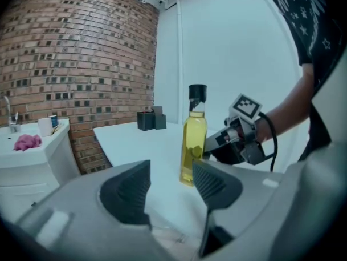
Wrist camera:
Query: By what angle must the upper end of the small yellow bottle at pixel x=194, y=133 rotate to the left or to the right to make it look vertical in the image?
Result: turn it 9 deg left
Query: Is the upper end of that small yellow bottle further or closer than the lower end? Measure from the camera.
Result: closer
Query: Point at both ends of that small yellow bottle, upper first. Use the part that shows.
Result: x=199, y=84 and x=183, y=184
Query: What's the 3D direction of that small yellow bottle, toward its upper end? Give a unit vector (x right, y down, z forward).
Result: x=0.09, y=-0.95, z=-0.29
